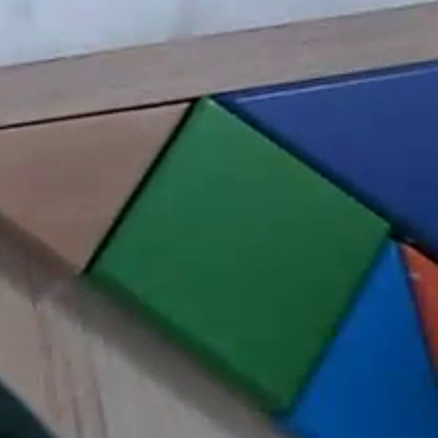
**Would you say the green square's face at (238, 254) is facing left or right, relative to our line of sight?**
right

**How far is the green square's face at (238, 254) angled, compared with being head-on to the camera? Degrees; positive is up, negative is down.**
-2

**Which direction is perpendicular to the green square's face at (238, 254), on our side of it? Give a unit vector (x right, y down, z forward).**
(0.44, 0.00, -0.90)

